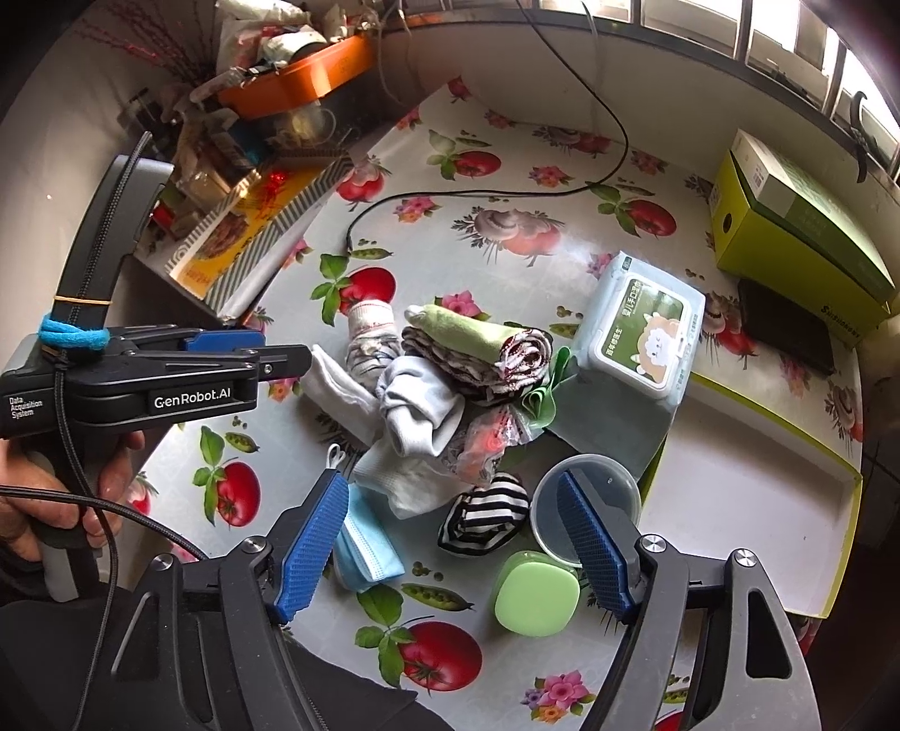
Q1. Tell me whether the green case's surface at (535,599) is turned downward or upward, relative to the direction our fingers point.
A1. Up

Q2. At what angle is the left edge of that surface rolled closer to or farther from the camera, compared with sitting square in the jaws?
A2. Farther by 9 deg

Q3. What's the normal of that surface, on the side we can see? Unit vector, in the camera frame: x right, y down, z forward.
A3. (-0.16, -0.44, -0.89)

